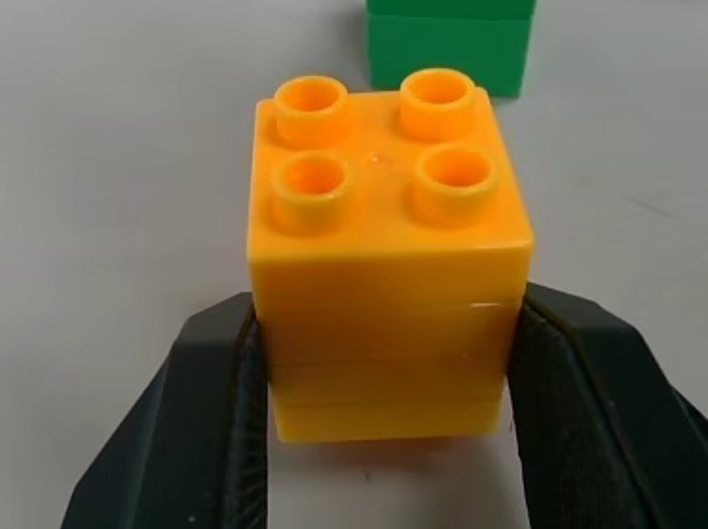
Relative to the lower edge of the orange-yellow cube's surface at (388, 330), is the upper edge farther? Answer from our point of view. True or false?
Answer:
False.
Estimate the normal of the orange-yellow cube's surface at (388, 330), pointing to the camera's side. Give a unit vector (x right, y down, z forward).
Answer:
[0.04, 0.72, -0.70]
